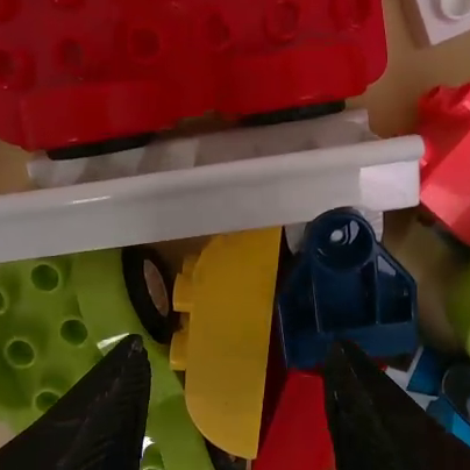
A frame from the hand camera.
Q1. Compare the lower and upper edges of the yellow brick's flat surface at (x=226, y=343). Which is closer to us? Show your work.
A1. Normal (right, down, forward): x=-0.08, y=0.28, z=-0.96
Result: Upper

